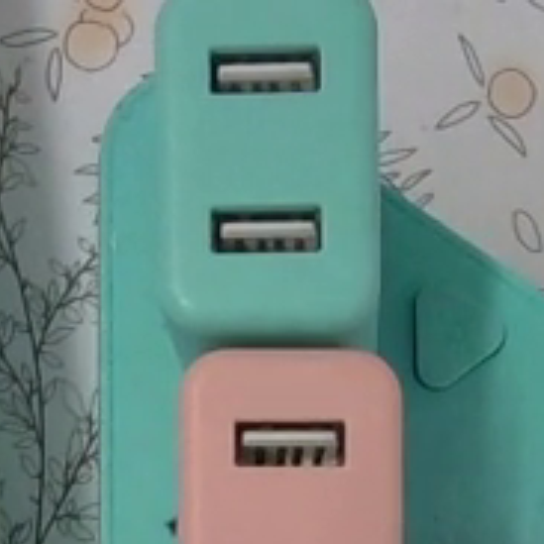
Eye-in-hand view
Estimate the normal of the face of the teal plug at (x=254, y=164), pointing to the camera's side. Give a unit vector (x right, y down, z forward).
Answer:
(0.01, -0.32, -0.95)
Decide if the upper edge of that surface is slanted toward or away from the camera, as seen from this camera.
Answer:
away from the camera
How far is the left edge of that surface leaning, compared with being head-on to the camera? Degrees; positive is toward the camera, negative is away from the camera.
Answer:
0
